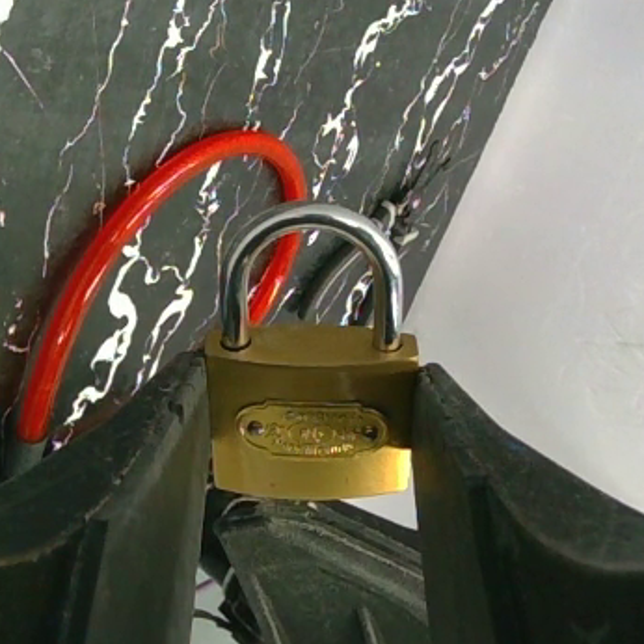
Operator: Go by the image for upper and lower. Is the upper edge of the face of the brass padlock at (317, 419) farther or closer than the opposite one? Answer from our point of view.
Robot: closer
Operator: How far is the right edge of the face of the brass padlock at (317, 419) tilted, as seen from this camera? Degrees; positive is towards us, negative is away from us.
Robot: -1
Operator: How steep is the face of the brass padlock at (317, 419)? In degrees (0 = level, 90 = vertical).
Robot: 55 degrees
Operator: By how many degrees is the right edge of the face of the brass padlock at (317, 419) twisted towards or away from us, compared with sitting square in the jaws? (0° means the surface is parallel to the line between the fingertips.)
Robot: 1 degree away
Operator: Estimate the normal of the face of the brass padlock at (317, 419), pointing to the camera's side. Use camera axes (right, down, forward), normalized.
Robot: (0.02, 0.34, -0.94)
